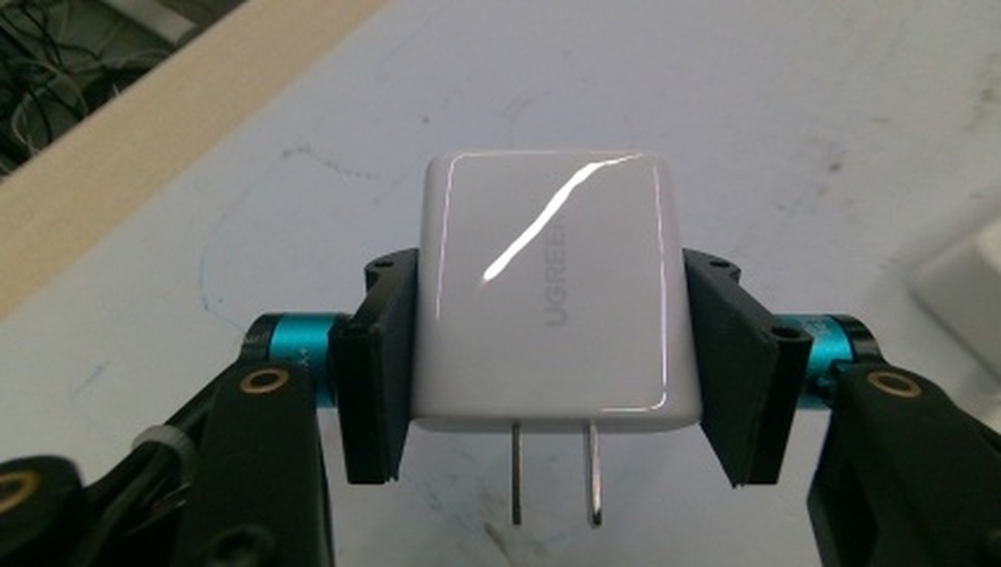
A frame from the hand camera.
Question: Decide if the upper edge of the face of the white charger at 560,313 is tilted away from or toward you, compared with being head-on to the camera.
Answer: away

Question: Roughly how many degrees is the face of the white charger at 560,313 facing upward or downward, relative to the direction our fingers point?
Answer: 36 deg up

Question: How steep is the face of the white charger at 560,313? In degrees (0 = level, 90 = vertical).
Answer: 6 deg

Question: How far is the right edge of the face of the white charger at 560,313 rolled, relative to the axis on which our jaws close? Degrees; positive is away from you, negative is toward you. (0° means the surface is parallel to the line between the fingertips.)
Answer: -2

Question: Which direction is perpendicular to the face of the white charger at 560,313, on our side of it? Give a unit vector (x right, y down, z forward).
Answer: (-0.04, -0.32, -0.95)

